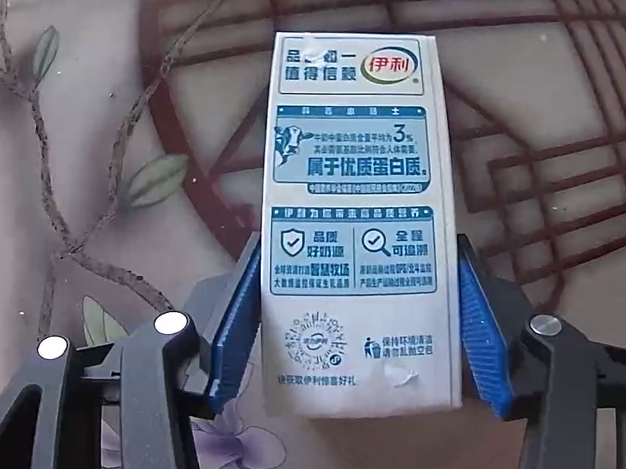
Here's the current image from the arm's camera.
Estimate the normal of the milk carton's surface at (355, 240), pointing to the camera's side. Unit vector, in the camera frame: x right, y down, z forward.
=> [-0.04, -0.14, -0.99]
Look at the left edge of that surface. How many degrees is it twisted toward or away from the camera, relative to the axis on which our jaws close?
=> toward by 3 degrees
